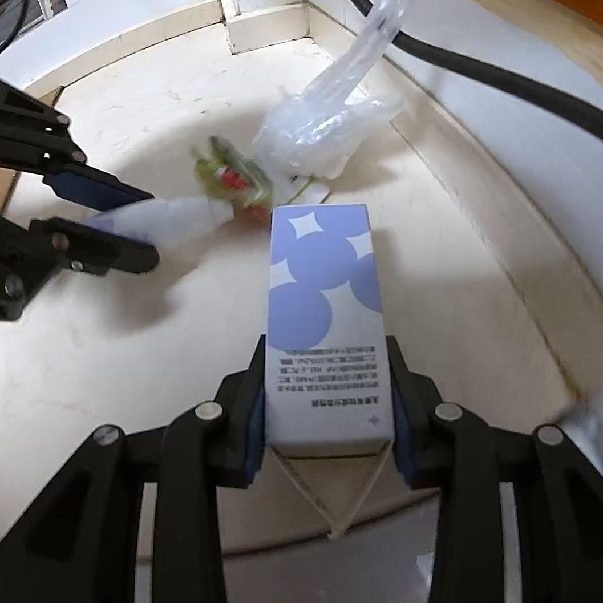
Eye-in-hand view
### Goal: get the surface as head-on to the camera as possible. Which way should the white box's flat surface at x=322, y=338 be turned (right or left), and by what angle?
turn it right by 2 deg

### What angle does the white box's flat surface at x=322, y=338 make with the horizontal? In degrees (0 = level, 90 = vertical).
3 deg

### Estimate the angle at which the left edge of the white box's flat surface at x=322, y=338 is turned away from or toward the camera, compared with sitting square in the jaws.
away by 1 deg

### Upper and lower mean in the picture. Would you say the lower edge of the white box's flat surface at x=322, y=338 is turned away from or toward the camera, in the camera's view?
toward

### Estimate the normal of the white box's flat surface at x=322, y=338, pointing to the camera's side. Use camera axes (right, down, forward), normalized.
(-0.08, -0.44, -0.89)

